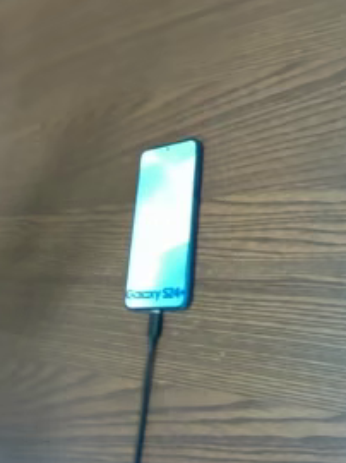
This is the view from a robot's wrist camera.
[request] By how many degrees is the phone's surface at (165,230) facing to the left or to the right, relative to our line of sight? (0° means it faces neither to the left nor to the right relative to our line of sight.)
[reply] Left by 43 degrees.
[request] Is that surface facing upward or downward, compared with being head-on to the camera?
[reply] Up.
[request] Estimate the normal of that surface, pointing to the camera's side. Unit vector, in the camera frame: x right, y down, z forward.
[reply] (-0.66, -0.22, -0.72)
